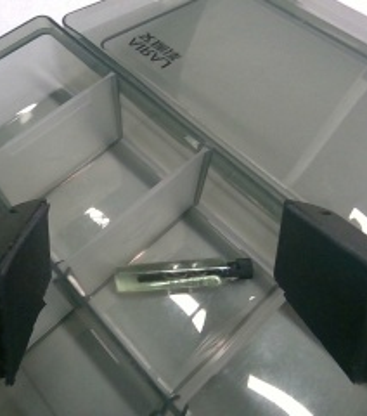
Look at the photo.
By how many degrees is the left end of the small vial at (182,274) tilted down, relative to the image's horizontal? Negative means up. 5
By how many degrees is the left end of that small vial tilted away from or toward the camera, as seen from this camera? 8° toward the camera.
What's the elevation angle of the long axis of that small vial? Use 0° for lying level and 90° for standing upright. 0°.
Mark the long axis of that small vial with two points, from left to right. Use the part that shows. (115,280) and (252,268)
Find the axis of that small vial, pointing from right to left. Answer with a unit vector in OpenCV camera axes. [-0.99, 0.08, -0.15]
